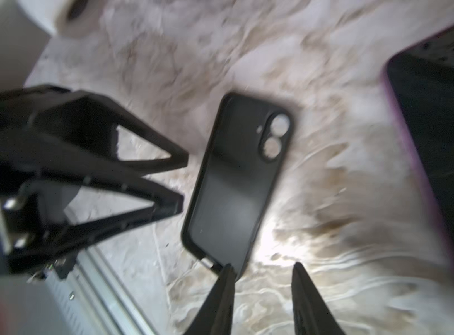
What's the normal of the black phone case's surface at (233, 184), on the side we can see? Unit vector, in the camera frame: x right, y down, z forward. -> x=-0.59, y=-0.01, z=-0.81
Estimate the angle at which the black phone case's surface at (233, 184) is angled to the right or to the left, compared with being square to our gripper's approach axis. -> 28 deg left
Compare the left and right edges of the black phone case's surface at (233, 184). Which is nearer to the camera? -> right
